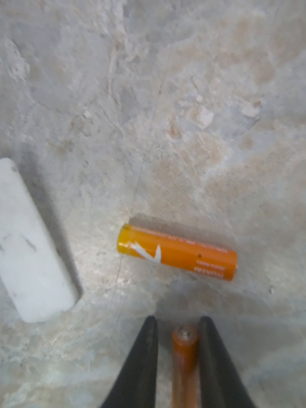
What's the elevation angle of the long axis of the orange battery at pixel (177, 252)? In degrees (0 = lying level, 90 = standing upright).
0 degrees
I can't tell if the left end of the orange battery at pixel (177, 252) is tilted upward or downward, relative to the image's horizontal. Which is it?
up
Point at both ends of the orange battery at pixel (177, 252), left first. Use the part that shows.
(118, 236) and (236, 268)
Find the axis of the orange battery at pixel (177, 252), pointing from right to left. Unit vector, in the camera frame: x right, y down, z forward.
(-0.96, -0.24, 0.14)
